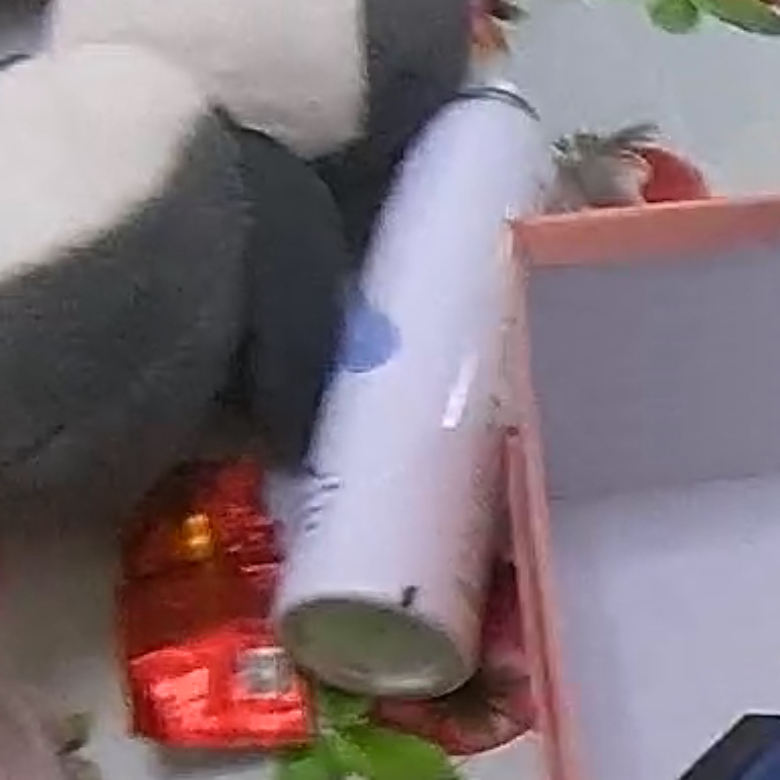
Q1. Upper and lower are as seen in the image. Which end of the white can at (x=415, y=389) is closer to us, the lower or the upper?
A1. Lower.

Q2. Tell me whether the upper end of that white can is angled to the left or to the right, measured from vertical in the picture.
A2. Right.

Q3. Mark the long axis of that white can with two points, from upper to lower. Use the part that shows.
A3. (x=476, y=85) and (x=373, y=696)

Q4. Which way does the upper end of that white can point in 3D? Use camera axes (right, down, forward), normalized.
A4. [0.15, -0.79, 0.60]

